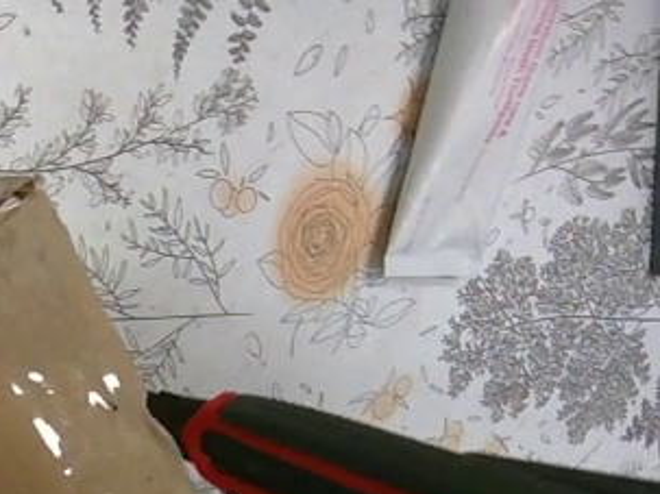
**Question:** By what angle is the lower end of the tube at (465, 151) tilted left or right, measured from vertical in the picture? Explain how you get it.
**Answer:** Ends: lower (426, 282); upper (512, 0)
Result: left by 17°

